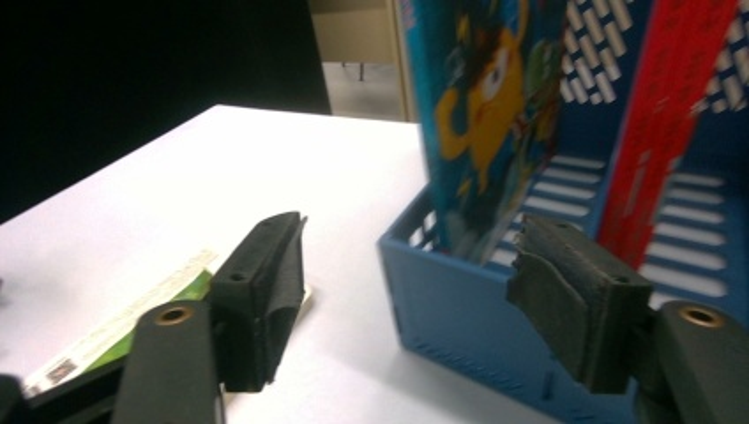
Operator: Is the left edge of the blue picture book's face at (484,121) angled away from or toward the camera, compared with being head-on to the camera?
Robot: toward
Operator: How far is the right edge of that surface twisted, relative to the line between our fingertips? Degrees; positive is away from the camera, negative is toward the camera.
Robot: 52
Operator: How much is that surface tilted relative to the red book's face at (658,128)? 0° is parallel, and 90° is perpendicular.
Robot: 88°
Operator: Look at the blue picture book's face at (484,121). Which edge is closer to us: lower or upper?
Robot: the upper edge
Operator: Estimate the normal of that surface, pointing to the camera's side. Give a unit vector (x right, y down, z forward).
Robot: (0.79, 0.22, -0.57)
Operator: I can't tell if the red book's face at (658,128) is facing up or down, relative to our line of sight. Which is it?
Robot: down
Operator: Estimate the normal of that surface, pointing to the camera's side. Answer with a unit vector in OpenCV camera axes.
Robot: (-0.61, 0.57, -0.56)
